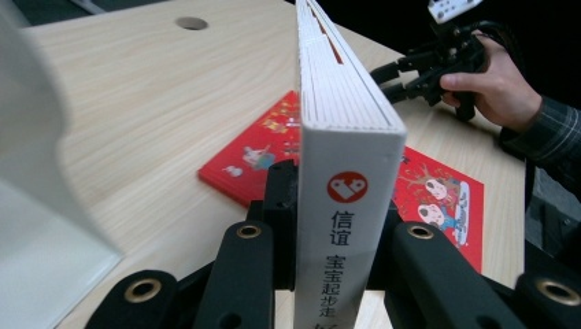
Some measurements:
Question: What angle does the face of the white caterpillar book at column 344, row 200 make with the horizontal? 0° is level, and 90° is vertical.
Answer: 77°.

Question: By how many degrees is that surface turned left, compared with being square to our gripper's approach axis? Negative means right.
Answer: 2

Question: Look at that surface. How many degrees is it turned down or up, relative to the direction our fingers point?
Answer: Down by 15°.

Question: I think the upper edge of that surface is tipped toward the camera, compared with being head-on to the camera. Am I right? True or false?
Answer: True.

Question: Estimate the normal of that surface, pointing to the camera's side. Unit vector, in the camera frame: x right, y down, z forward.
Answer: (-0.03, 0.54, -0.84)

